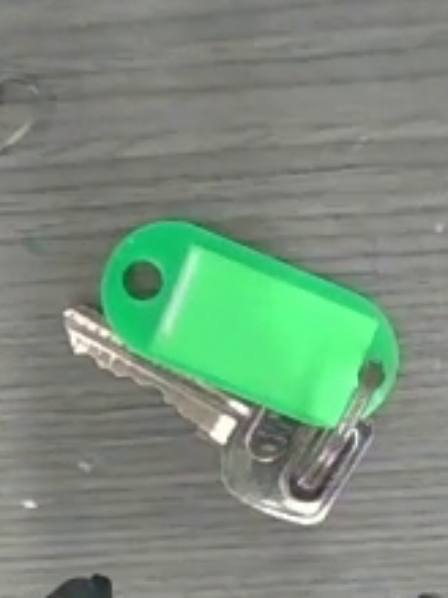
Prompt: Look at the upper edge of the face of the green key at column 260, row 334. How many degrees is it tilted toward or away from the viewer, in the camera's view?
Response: Toward the viewer by 3°

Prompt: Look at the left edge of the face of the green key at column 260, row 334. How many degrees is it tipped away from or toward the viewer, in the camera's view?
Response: Away from the viewer by 1°

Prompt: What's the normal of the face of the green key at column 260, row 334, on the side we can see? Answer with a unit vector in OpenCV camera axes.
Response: [-0.04, 0.03, -1.00]

